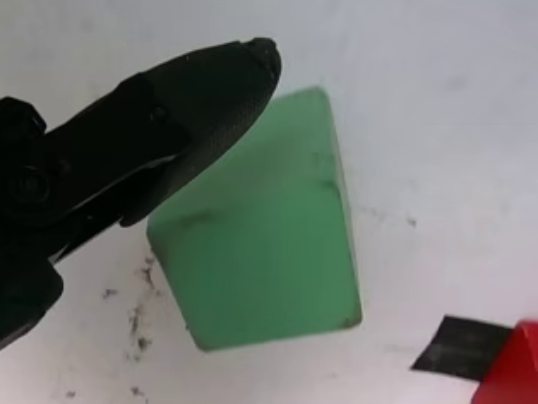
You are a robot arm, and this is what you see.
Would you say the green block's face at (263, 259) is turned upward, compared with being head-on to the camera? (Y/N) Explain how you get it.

Normal (right, down, forward): x=0.01, y=0.51, z=-0.86
Result: N

